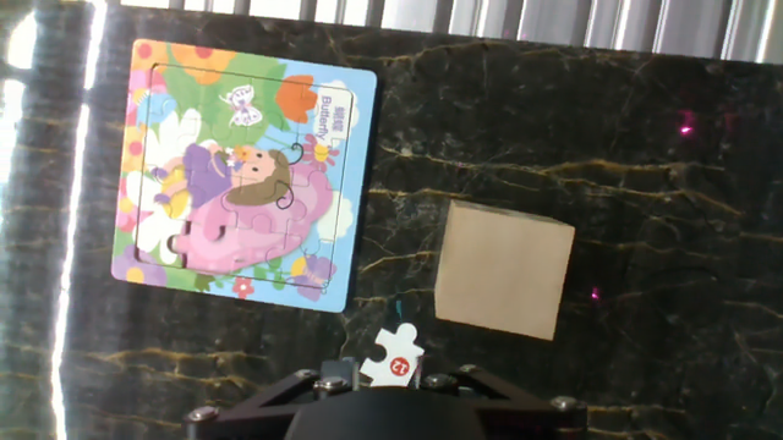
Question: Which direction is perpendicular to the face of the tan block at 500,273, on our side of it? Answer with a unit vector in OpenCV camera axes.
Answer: x=-0.09, y=0.08, z=-0.99

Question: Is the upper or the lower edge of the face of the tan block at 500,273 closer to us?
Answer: The upper edge.

